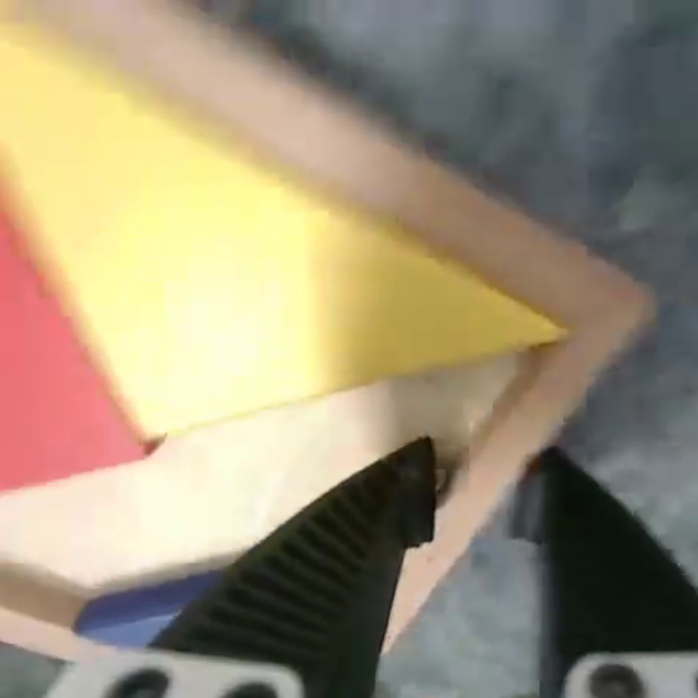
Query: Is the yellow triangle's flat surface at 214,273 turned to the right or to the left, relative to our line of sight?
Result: Left
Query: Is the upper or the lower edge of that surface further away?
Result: Lower
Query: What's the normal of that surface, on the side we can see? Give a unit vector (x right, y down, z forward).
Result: x=-0.16, y=0.48, z=-0.86
